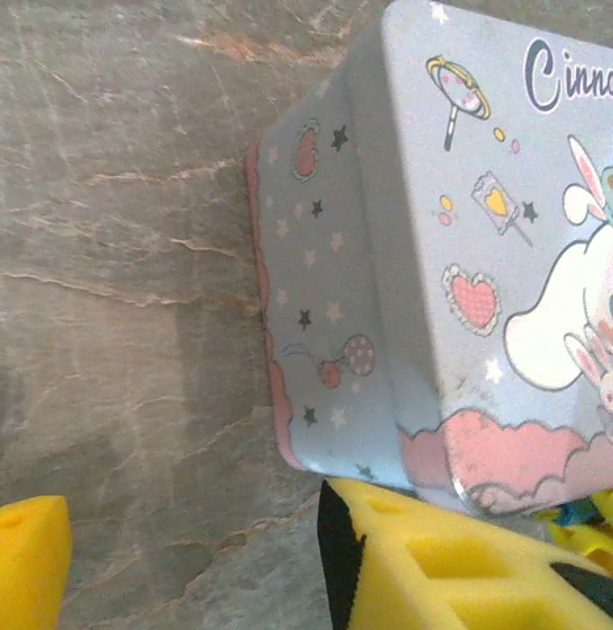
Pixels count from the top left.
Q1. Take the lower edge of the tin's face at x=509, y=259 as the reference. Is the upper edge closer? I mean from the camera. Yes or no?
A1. no

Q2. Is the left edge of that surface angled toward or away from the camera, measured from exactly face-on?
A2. toward

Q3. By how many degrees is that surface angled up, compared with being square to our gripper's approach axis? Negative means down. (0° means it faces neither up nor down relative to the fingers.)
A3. 35

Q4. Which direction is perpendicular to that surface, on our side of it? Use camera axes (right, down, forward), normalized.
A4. x=0.57, y=-0.15, z=-0.81

